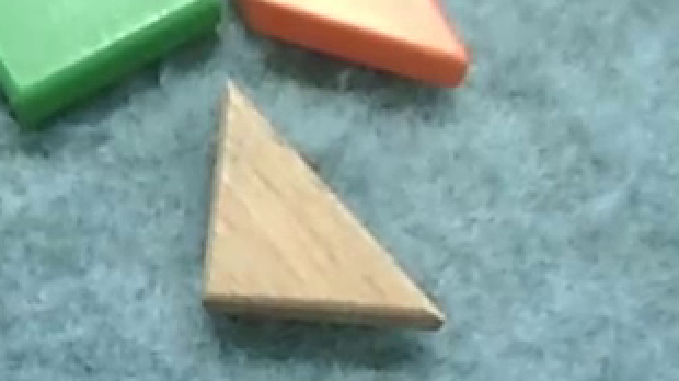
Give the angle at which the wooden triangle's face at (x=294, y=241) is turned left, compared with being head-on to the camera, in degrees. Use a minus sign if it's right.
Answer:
-4
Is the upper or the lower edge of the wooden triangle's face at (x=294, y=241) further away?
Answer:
Upper.
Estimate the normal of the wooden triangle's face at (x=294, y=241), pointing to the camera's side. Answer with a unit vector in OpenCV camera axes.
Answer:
x=0.10, y=-0.40, z=-0.91
